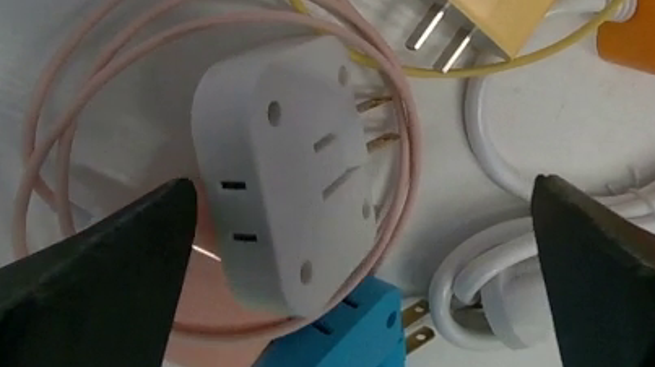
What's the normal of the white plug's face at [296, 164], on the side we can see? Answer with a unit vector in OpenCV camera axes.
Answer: x=0.80, y=0.03, z=-0.59
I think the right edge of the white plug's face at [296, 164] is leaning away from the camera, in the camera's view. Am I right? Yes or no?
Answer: yes
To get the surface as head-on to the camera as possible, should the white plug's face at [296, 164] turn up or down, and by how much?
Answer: turn it up by 2°
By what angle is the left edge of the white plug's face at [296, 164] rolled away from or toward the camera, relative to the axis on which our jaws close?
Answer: toward by 59°
